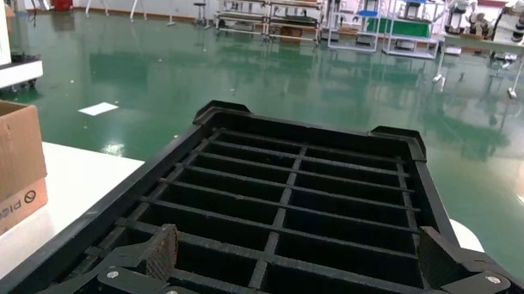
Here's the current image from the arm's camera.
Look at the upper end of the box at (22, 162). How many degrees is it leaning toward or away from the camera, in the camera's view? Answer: 24 degrees toward the camera
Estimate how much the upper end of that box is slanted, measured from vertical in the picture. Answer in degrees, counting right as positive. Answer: -3
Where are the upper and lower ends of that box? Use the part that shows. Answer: (18, 99) and (26, 228)
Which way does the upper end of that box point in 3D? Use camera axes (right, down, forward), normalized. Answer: x=0.09, y=-0.92, z=-0.37
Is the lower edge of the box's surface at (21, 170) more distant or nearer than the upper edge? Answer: More distant
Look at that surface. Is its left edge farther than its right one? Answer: No
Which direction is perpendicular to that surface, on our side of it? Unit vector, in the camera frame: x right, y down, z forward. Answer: x=0.97, y=0.18, z=-0.18
